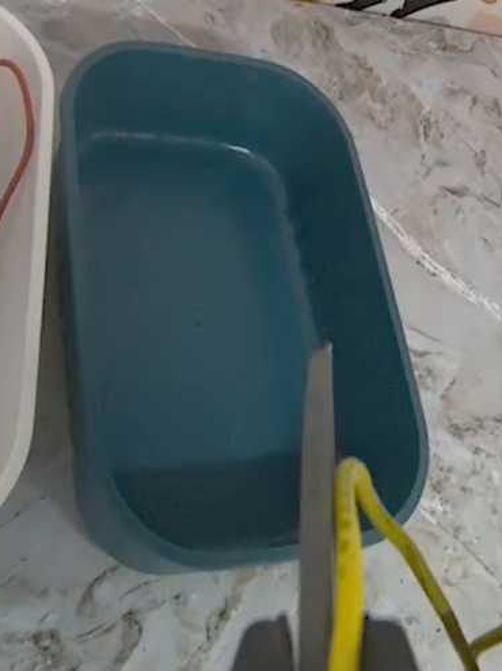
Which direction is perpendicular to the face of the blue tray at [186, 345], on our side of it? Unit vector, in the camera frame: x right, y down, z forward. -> [0.43, -0.39, -0.81]
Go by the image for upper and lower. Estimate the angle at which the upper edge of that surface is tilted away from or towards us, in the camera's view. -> away by 24°
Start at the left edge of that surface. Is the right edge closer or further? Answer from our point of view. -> further
